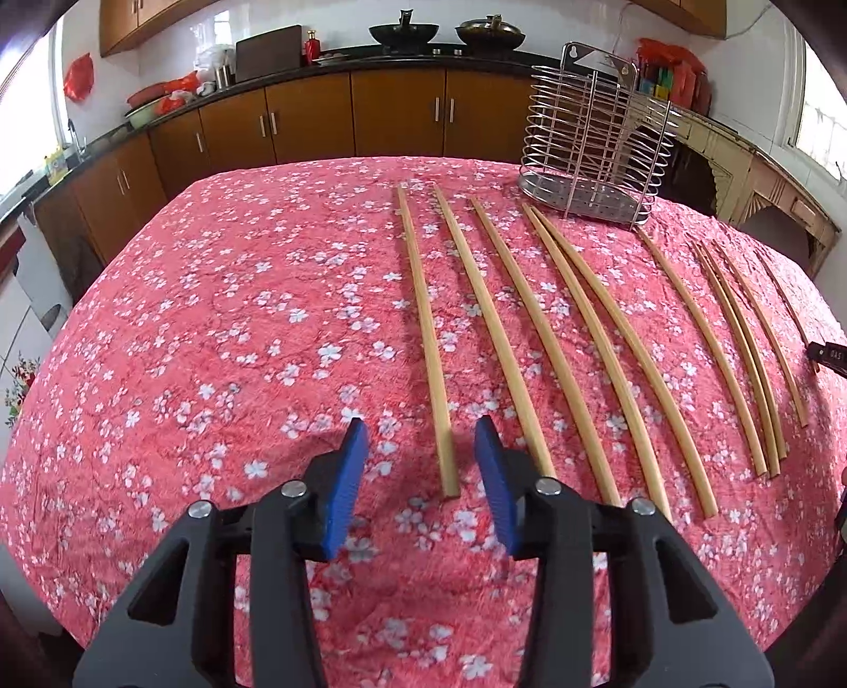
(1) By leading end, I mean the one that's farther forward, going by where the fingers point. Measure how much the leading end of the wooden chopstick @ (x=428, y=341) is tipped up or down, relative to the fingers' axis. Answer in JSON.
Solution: {"direction": "up", "degrees": 34}
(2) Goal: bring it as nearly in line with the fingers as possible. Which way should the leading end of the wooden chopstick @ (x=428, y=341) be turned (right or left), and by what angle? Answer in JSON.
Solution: {"turn": "right", "degrees": 8}
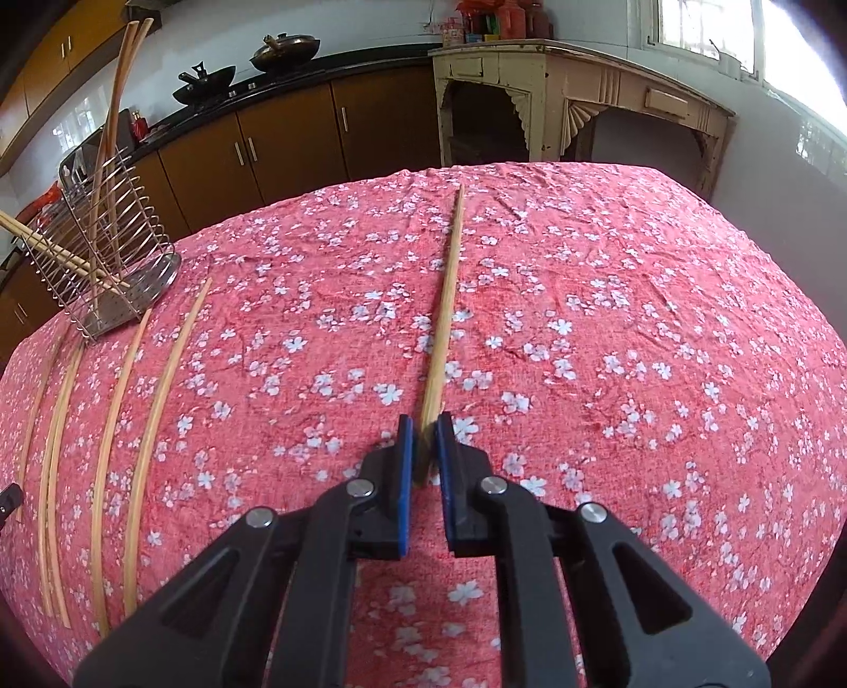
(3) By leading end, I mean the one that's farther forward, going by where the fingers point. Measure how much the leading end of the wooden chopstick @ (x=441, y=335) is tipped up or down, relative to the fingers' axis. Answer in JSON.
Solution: {"direction": "up", "degrees": 34}
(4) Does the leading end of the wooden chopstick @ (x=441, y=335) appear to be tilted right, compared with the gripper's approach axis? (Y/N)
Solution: Y
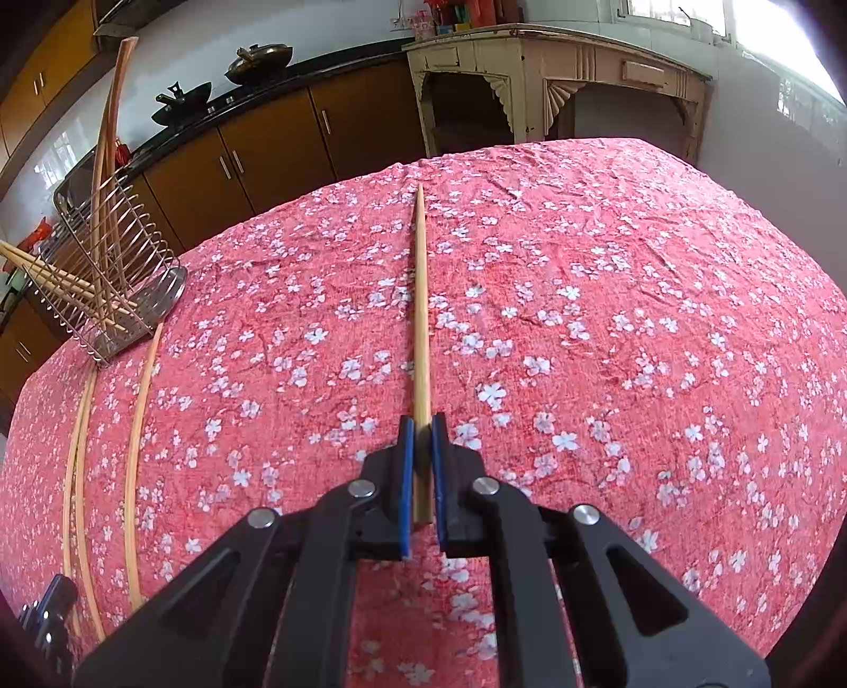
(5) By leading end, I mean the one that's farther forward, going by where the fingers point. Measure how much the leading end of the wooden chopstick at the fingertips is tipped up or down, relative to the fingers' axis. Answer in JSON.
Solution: {"direction": "up", "degrees": 35}
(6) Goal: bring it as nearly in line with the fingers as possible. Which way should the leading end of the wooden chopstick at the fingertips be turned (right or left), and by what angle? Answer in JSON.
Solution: {"turn": "right", "degrees": 1}
